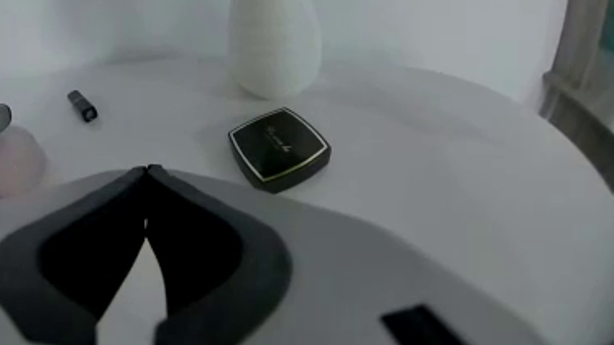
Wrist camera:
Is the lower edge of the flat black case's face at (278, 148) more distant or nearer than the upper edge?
Nearer.
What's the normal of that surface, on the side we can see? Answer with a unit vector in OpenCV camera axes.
x=0.06, y=-0.57, z=-0.82
